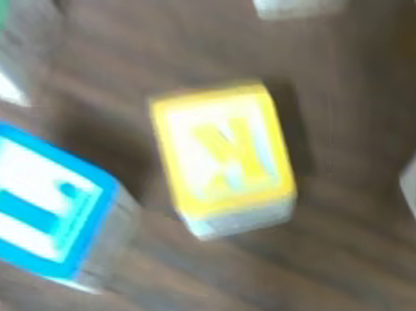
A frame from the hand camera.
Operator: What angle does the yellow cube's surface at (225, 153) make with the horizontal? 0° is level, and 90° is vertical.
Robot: 1 degree
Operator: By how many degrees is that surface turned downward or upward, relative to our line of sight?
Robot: 17 degrees up
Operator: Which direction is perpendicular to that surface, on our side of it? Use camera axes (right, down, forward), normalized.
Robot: [-0.08, -0.29, -0.95]
